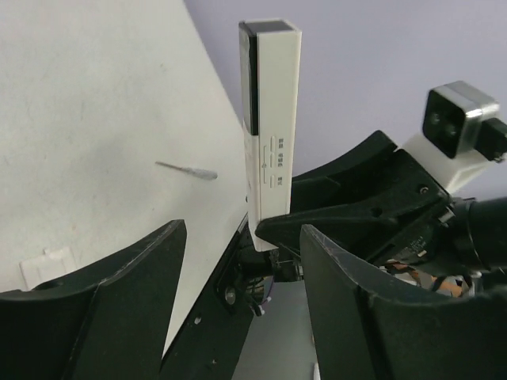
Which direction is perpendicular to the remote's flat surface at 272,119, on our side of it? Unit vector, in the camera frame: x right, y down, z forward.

x=0.21, y=0.63, z=-0.75

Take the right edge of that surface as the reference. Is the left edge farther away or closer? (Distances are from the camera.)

Closer.

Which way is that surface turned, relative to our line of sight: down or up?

Down.

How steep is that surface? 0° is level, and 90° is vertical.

69 degrees.

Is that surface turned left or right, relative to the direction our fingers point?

Right.

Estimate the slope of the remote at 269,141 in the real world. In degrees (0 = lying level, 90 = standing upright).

27 degrees.

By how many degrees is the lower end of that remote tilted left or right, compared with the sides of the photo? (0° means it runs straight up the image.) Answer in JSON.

{"direction": "left", "degrees": 1}

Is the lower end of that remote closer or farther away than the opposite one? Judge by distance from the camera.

Farther away.

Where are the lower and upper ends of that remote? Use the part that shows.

267,251 and 270,19

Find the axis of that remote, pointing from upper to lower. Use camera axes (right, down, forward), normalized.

x=0.02, y=0.76, z=0.65

